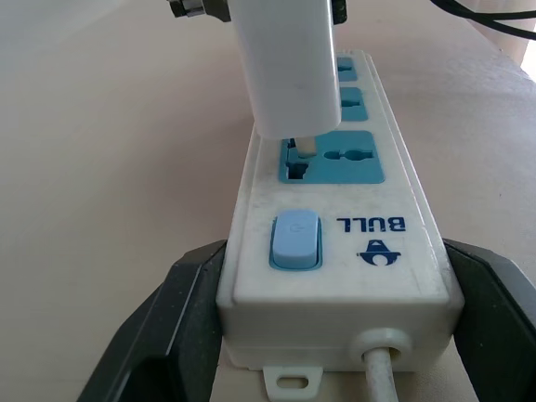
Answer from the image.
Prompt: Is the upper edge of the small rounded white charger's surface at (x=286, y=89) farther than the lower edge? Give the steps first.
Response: Normal (right, down, forward): (0.03, 0.81, -0.58)
Result: Nope.

